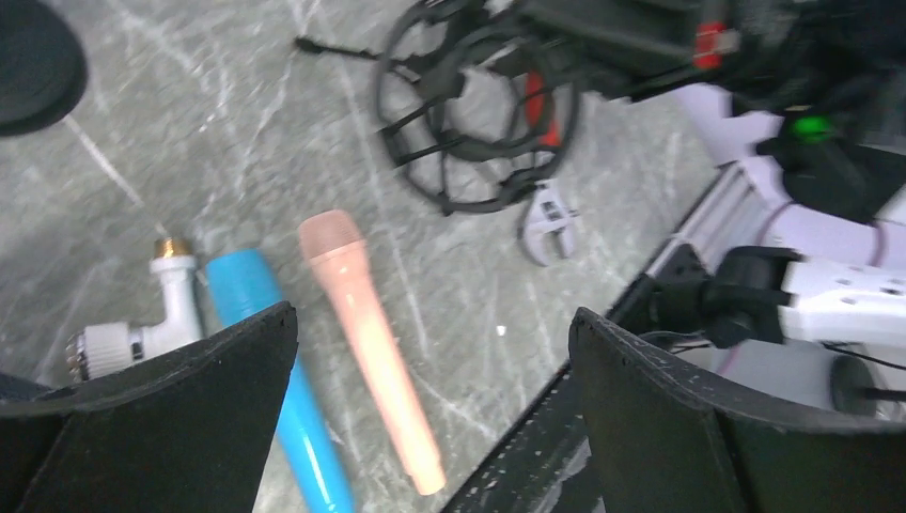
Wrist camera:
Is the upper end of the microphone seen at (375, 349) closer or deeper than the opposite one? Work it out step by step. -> Ends: upper (319, 214); lower (434, 492)
Axis, lower to upper (right, down, forward): x=-0.36, y=-0.93, z=-0.10
Result: closer
